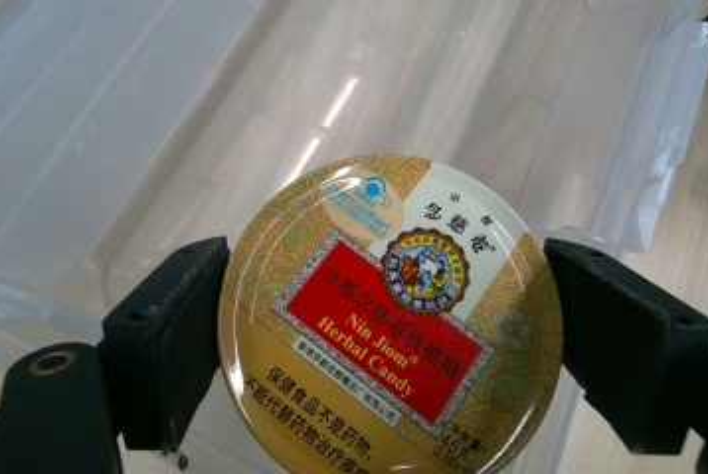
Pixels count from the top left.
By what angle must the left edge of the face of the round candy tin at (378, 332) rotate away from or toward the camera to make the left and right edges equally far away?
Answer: turn it 6 deg away from the camera
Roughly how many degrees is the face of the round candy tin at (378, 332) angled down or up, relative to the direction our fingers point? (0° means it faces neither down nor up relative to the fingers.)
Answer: 26 deg up
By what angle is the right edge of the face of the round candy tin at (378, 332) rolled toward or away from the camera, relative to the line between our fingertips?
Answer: 1 deg away from the camera
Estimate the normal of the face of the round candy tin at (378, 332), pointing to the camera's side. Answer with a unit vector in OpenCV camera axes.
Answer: [0.04, -0.15, -0.99]
